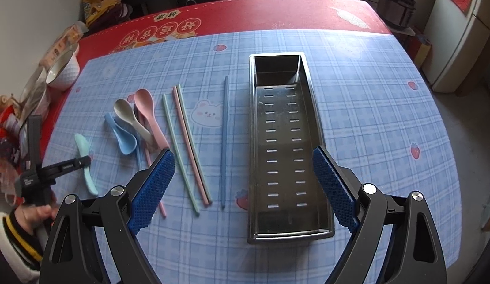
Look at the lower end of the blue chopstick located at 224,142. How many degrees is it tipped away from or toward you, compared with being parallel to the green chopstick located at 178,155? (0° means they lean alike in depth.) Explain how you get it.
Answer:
Ends: lower 222,208; upper 227,75
Axis, upper to lower (right, down, forward): (0.01, 0.93, -0.37)
Other ends: lower 198,215; upper 163,94
Other axis, upper to lower: (0.42, 0.82, -0.39)
Result: Away from me by 3 degrees.
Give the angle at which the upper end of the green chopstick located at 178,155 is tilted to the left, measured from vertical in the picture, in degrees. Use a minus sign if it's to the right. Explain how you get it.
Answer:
Ends: upper 163,94; lower 198,215
Result: 16
